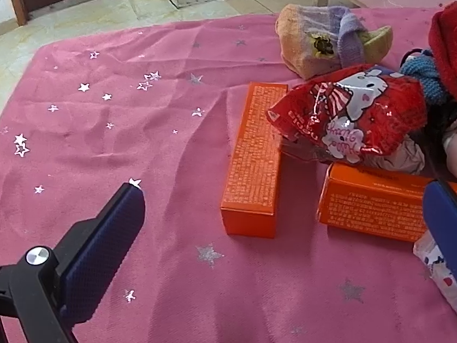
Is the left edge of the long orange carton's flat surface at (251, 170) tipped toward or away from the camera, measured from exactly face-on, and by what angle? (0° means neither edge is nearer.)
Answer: 4 degrees away from the camera
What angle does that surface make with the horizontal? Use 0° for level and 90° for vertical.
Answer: 2 degrees
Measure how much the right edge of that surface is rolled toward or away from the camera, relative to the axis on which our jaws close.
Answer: 0 degrees
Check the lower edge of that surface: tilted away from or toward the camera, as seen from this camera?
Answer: Toward the camera
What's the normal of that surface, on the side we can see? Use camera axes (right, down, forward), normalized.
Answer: [-0.10, -0.61, -0.78]
